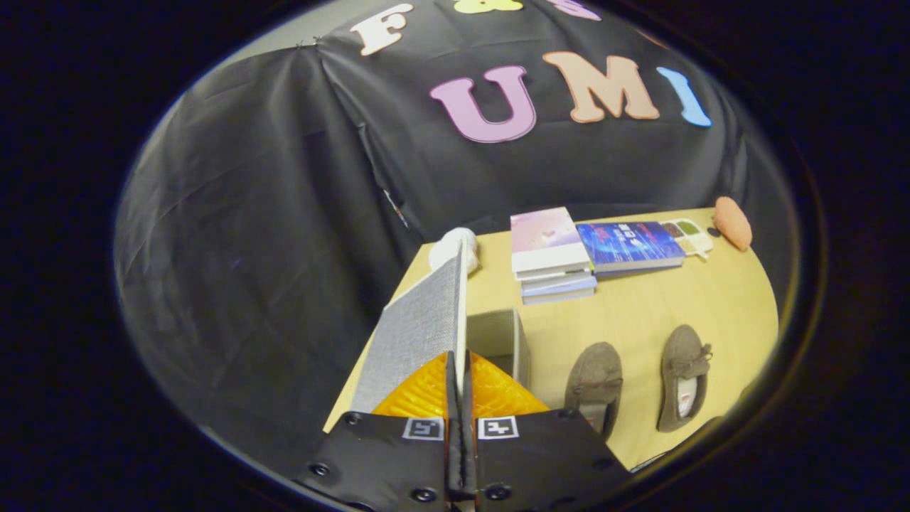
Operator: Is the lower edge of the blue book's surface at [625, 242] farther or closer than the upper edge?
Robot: closer
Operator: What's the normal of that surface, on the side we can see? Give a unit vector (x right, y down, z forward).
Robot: [-0.25, -0.78, -0.57]
